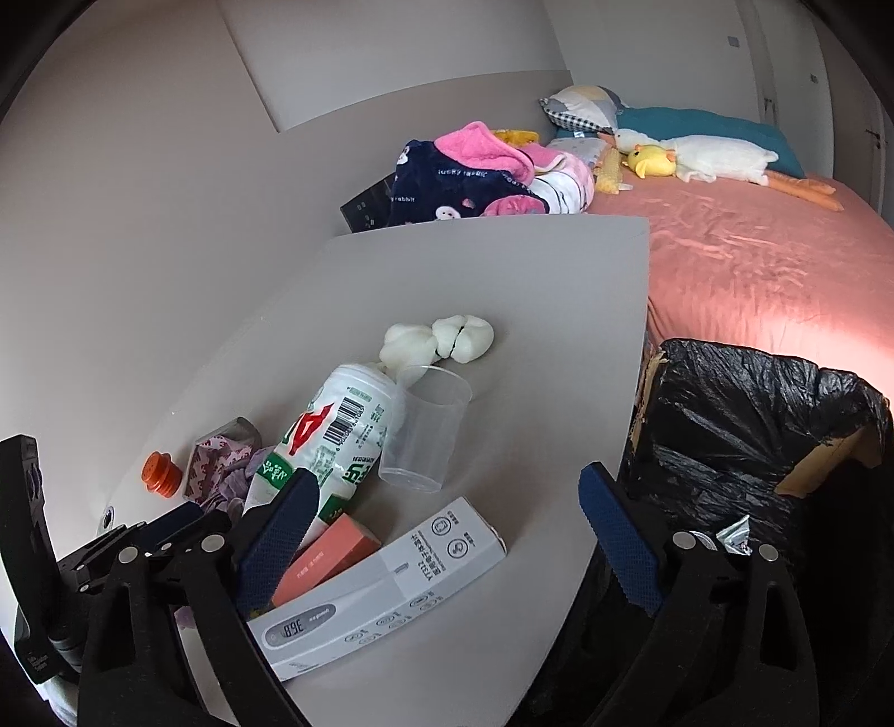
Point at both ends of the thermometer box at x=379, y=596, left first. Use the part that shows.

x=261, y=652 and x=491, y=524

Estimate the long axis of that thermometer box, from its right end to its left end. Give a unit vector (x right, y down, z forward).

[-0.82, 0.52, -0.23]

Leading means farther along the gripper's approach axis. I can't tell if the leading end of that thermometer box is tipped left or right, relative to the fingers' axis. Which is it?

Right

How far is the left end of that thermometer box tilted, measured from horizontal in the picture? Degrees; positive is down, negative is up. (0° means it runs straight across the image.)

29

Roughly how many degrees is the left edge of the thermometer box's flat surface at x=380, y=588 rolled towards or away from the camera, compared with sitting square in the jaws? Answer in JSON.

{"direction": "away", "degrees": 15}

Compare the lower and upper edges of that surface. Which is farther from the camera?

Upper

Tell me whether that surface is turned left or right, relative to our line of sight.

Left

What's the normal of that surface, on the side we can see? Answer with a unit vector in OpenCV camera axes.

[-0.26, -0.69, -0.68]

